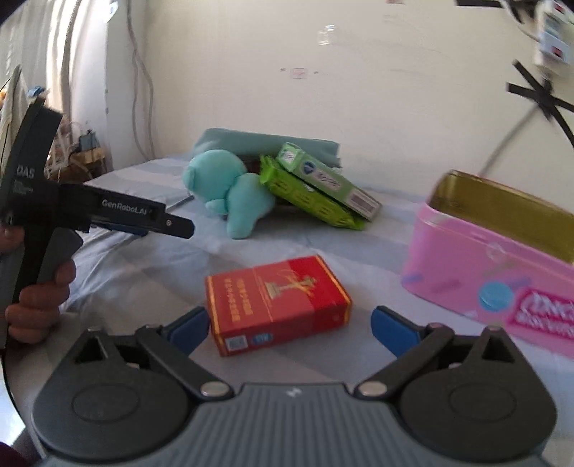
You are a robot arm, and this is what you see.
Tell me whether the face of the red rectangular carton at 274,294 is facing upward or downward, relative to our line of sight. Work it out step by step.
Normal (right, down, forward): x=-0.02, y=-0.88, z=-0.48
Result: upward

